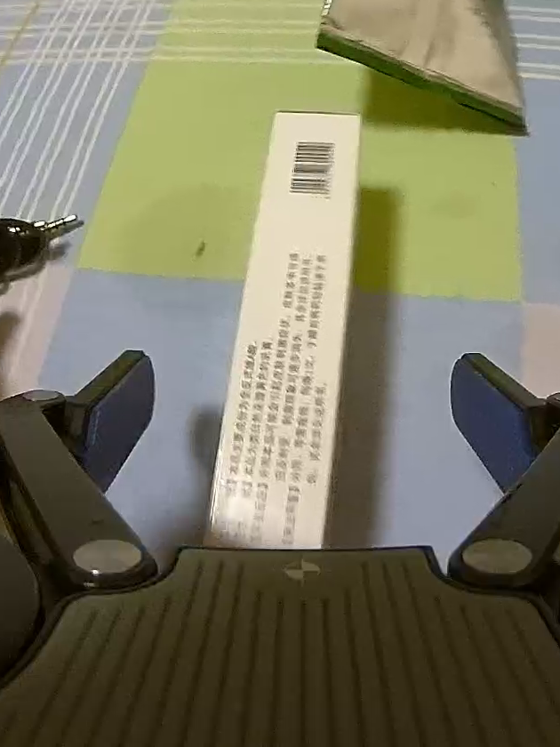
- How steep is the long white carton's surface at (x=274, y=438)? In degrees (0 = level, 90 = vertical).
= 6 deg
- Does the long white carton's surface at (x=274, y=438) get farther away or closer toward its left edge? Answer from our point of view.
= farther away
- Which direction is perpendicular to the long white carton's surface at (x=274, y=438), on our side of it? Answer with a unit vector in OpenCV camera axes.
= x=-0.15, y=-0.18, z=-0.97
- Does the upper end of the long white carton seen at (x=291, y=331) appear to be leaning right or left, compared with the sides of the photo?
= right
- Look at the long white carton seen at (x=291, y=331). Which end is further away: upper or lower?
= the upper end
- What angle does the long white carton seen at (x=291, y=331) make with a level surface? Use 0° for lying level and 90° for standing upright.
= 2 deg
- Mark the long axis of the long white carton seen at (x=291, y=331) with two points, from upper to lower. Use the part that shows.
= (x=323, y=110) and (x=258, y=552)
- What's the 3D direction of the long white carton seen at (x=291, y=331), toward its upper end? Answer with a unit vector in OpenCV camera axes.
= x=0.14, y=-0.96, z=0.23
